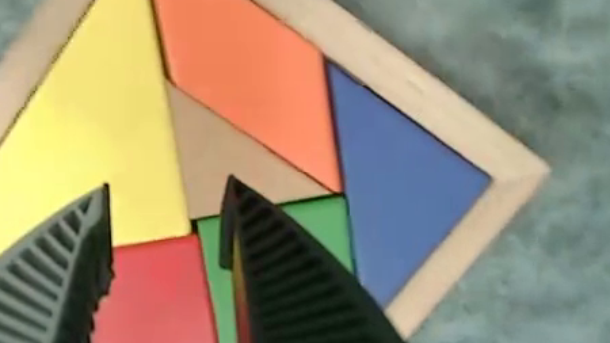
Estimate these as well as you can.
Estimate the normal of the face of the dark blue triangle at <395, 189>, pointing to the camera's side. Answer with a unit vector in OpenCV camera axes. (0.20, 0.33, -0.92)
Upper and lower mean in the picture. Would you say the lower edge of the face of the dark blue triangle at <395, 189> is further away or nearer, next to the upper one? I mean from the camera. Further away
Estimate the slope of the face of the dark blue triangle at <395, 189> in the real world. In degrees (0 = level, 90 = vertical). 1 degree
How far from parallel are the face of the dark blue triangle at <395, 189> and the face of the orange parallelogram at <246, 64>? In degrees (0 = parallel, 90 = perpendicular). 2 degrees
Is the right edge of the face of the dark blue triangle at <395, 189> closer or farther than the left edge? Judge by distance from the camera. Farther
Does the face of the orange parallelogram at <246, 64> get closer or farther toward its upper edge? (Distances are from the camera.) Closer
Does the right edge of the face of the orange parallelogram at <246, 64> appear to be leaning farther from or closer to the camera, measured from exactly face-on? Farther from the camera
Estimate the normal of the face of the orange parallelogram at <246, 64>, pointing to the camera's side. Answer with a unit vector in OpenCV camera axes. (0.23, 0.32, -0.92)
